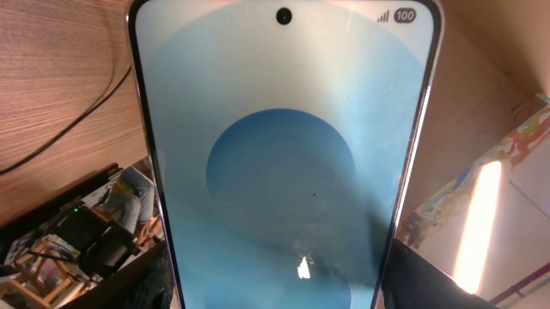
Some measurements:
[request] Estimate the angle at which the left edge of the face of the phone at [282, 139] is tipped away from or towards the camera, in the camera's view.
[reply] 0 degrees.
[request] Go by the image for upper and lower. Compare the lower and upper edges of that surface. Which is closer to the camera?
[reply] Upper.
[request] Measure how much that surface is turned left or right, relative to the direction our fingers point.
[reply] 1 degree left.
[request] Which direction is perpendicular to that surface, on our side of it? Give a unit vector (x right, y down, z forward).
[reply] x=-0.02, y=0.35, z=-0.94
